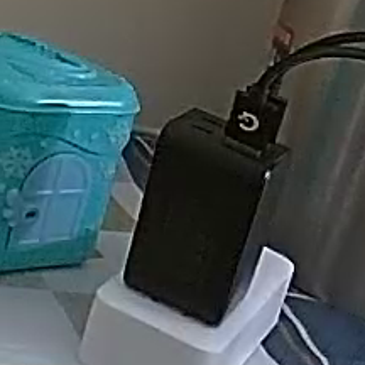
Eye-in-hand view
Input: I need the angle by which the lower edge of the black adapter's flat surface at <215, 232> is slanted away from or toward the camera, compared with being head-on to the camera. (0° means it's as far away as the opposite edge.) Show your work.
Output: Normal (right, down, forward): (-0.30, 0.27, -0.91)
Result: 19° away from the camera
